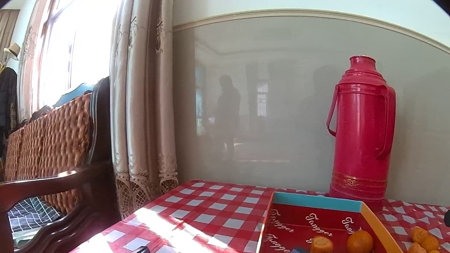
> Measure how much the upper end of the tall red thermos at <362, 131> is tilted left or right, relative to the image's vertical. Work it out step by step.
Ends: upper <359, 55>; lower <352, 208>
Result: 3° right
